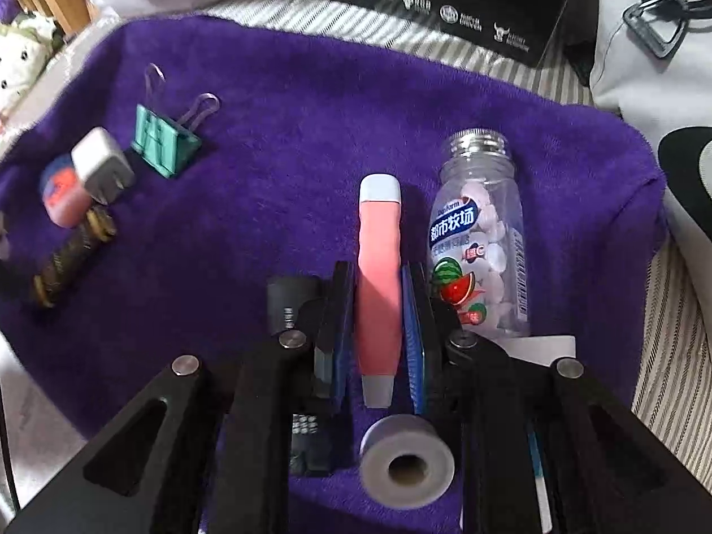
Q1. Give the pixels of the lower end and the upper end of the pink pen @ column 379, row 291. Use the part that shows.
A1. column 378, row 408 and column 379, row 174

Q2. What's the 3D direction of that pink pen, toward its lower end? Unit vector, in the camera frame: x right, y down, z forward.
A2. (-0.02, 0.98, -0.17)

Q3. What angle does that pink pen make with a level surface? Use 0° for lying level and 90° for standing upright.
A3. 4 degrees.

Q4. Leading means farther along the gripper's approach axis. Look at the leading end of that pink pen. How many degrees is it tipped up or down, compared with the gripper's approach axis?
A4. 51 degrees up.

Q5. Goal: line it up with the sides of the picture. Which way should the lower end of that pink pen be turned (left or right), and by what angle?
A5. 0 degrees.

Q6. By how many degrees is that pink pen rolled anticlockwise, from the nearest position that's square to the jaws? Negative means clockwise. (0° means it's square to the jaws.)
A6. 0

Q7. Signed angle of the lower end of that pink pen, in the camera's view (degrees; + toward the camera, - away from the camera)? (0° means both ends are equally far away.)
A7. 7

